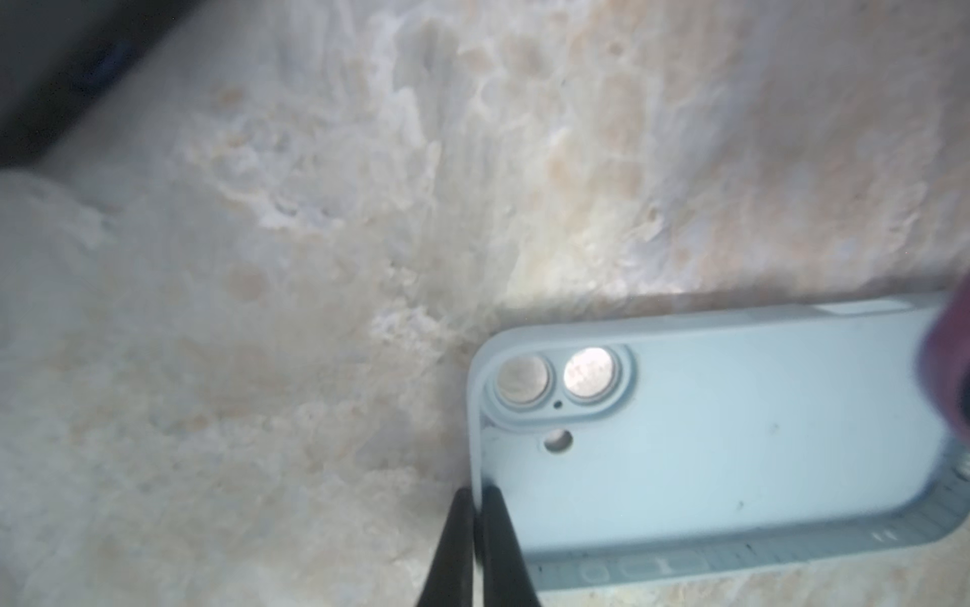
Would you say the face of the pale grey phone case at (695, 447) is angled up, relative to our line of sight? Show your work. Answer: Normal (right, down, forward): [0.10, 0.26, -0.96]
Result: no
